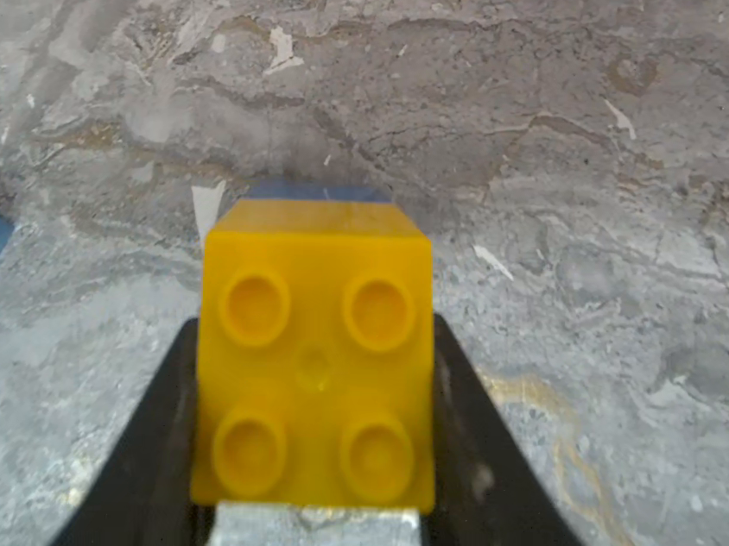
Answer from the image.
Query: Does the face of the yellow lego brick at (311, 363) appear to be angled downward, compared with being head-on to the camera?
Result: yes
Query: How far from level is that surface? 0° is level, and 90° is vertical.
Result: 5°
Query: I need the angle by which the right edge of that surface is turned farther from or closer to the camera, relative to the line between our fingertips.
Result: 2° farther from the camera
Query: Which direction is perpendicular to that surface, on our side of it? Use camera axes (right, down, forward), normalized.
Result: [0.10, 0.17, -0.98]
